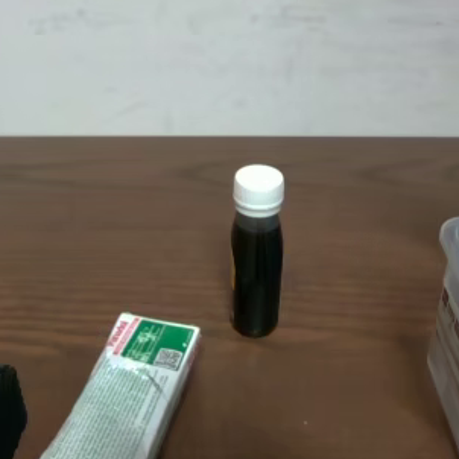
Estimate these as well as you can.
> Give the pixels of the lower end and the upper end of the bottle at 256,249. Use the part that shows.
256,336 and 256,164
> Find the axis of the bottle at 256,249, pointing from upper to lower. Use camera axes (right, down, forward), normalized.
x=0.03, y=0.87, z=0.50
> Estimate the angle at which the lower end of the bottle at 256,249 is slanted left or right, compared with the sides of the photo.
0°
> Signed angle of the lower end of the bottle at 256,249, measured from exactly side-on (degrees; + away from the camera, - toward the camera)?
33
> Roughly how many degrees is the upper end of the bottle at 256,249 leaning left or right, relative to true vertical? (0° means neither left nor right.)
2° left
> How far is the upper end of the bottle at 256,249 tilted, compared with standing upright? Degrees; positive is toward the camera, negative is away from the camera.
-4
